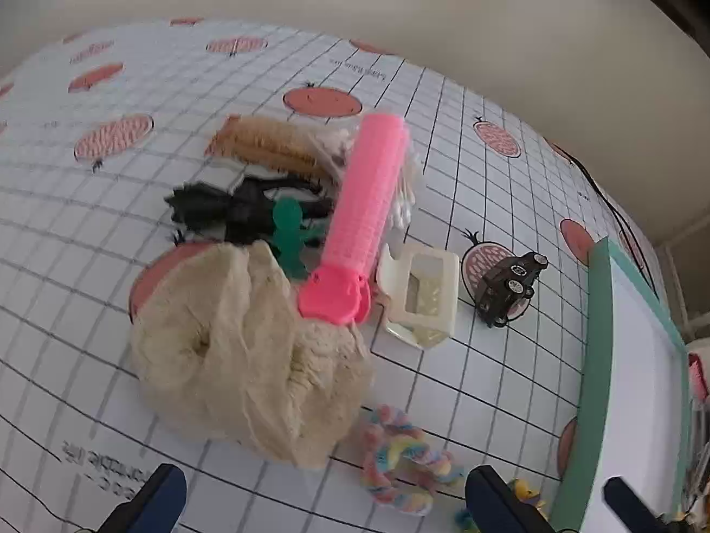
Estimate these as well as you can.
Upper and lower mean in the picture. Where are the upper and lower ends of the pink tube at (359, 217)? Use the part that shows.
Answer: (390, 113) and (329, 324)
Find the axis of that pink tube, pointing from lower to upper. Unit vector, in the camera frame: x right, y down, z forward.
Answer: x=0.28, y=-0.96, z=0.07
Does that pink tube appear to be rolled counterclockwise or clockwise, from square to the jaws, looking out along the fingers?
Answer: CW
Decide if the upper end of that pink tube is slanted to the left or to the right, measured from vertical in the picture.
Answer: right
